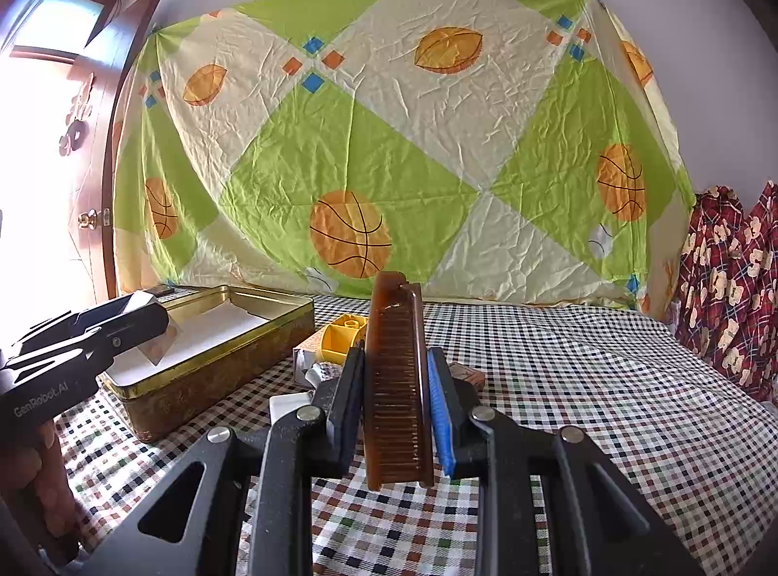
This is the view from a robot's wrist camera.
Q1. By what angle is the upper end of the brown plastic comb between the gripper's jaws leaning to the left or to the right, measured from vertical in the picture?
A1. Left by 2°.

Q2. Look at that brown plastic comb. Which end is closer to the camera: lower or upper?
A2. Lower.

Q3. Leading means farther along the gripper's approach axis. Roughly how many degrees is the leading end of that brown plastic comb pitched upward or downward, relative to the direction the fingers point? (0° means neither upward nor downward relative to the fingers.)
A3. Up by 36°.

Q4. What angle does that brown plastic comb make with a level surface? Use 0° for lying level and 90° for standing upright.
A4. 38°.

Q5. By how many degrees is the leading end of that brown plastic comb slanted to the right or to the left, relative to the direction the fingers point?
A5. Left by 2°.

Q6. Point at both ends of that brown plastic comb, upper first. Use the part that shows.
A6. 391,272 and 398,489

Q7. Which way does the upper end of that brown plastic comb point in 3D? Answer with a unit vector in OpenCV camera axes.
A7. x=-0.02, y=-0.79, z=0.61

